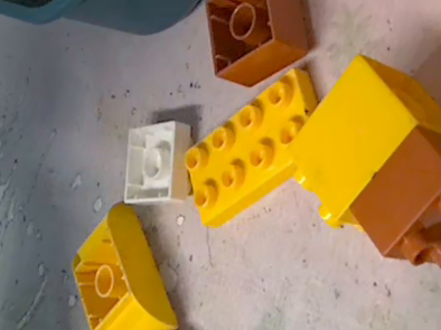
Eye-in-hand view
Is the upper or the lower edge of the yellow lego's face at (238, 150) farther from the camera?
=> Upper
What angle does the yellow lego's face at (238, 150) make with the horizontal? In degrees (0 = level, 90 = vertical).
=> 0 degrees
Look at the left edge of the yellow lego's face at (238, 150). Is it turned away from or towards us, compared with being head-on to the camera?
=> Away
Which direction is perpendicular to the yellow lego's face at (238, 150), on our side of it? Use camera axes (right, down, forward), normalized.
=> [-0.71, -0.14, -0.69]
